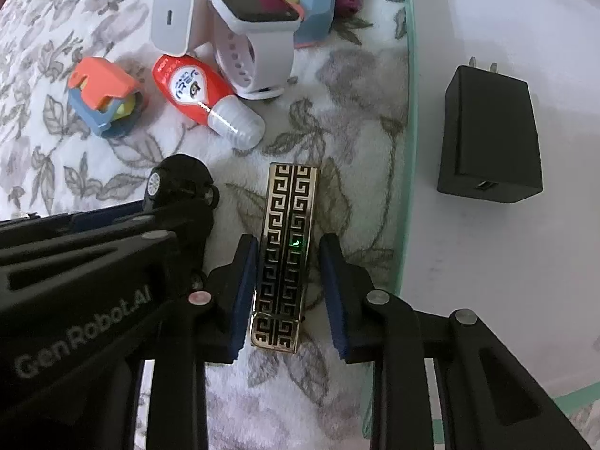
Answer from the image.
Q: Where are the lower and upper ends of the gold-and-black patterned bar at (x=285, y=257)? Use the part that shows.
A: (x=273, y=350) and (x=297, y=164)
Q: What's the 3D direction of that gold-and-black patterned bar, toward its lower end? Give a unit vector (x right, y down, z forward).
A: [-0.12, 0.99, 0.06]
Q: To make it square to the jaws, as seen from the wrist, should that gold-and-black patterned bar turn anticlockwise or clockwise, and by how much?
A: turn it anticlockwise by 8°
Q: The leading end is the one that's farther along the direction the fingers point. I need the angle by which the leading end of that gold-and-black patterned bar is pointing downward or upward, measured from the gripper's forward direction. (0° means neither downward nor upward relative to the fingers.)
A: up by 67°
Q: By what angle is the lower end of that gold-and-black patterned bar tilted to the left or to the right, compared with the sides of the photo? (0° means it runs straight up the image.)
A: left by 7°
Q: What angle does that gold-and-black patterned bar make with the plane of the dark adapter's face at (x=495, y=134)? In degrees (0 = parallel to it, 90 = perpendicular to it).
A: 7°
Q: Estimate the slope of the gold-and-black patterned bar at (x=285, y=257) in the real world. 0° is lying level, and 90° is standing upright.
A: 4°
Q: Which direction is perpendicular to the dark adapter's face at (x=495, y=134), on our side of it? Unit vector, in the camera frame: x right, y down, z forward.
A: [-0.16, -0.08, -0.98]
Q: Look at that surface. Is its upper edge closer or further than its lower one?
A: further
